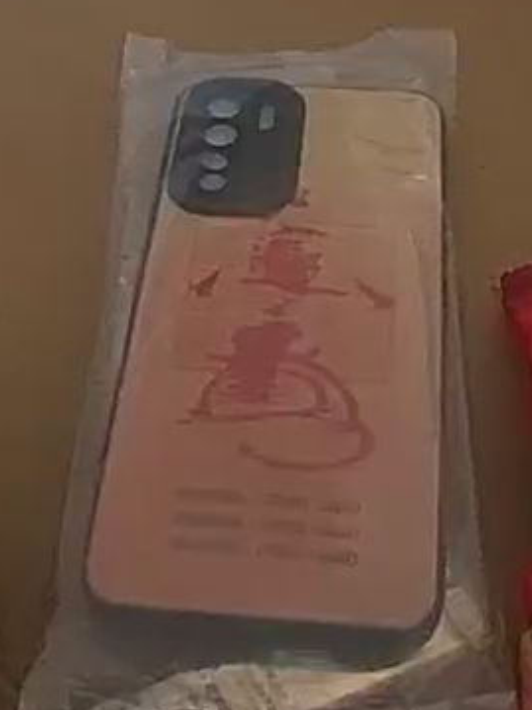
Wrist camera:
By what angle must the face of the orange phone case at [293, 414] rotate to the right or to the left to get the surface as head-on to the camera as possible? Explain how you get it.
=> Normal (right, down, forward): x=0.02, y=-0.57, z=-0.82
Result: Turn it left by 3 degrees.
